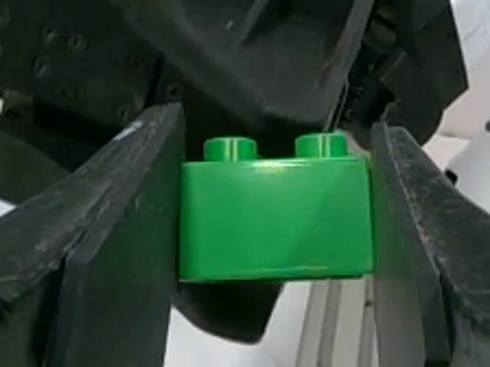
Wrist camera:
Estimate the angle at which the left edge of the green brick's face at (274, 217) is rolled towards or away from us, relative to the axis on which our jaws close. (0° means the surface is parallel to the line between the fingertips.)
Towards us by 1 degree.
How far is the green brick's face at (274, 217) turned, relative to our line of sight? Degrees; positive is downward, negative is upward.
-3
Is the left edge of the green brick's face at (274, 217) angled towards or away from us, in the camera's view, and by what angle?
Away from us by 1 degree.
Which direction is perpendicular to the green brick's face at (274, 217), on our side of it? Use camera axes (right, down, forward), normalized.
(-0.05, -0.10, -0.99)
